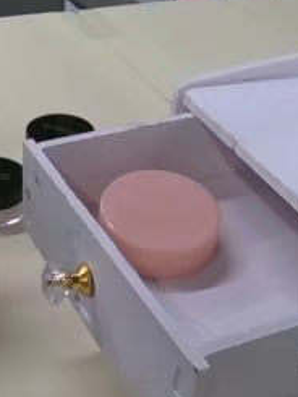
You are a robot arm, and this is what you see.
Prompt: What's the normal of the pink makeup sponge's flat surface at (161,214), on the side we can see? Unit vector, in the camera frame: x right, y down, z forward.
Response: x=0.16, y=-0.74, z=-0.65

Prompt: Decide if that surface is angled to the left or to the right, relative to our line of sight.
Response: Right

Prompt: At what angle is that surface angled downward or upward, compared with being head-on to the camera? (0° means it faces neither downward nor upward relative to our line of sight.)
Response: Up by 48°

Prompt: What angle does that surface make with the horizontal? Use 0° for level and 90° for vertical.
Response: 9°

